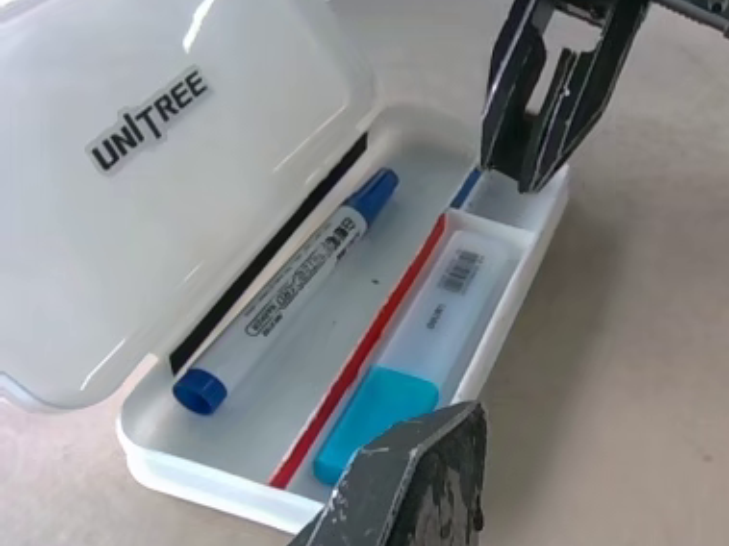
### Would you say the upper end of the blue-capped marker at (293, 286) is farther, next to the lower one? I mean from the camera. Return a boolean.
true

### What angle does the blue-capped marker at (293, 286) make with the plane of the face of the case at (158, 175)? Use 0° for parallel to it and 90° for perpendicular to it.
3°

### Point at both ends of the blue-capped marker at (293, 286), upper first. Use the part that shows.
(393, 172) and (186, 407)

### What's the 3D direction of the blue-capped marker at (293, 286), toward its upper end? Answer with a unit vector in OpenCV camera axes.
x=0.45, y=-0.59, z=0.67

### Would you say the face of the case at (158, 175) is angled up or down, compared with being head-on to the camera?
up

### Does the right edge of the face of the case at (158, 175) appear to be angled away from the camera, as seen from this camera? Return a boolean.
true

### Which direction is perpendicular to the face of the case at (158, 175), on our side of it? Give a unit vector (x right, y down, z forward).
x=0.67, y=-0.34, z=-0.66

